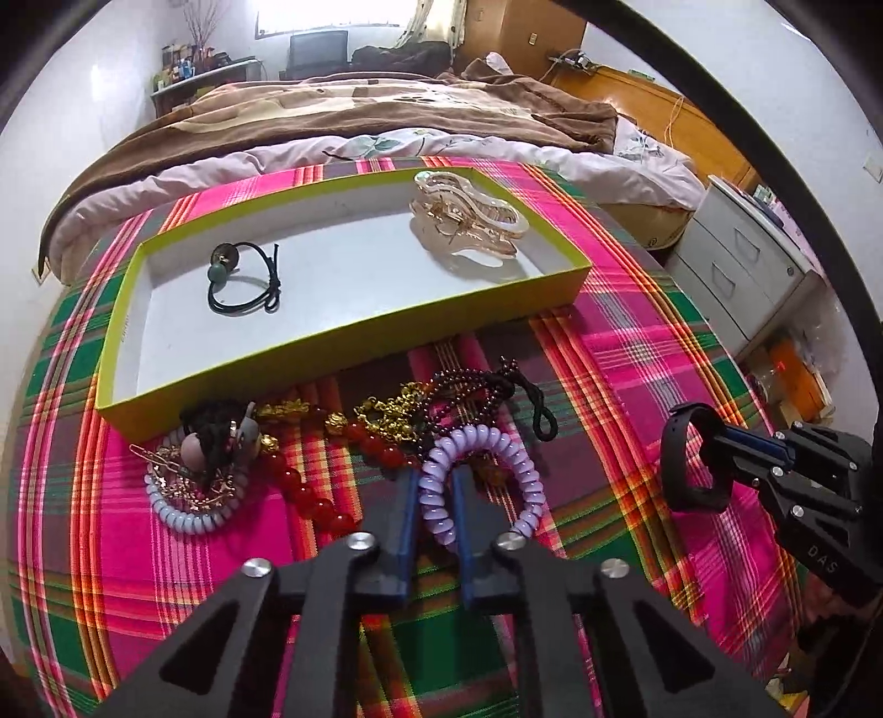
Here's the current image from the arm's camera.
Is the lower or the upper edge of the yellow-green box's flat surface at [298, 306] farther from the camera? The upper edge.
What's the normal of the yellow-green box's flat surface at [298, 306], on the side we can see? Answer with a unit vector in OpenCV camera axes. x=0.14, y=-0.60, z=-0.79
